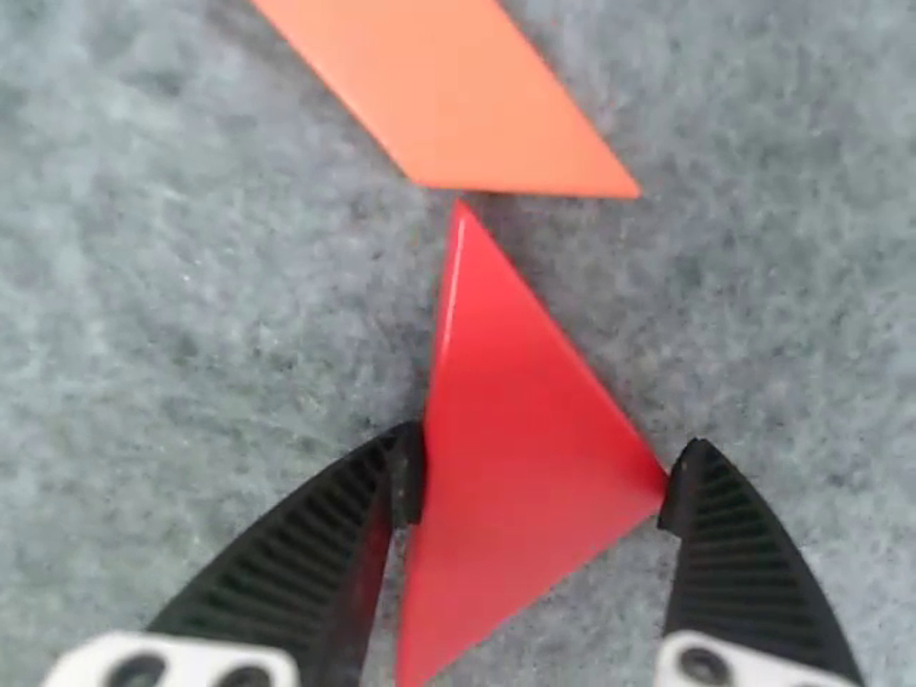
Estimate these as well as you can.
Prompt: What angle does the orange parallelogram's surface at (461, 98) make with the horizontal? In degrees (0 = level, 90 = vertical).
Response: 4 deg.

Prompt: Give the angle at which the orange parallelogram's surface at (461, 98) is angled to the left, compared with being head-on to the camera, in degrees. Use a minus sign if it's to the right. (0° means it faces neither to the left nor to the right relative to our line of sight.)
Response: -4

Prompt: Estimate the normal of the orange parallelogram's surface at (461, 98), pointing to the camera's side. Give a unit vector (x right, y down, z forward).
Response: x=0.07, y=0.37, z=-0.93

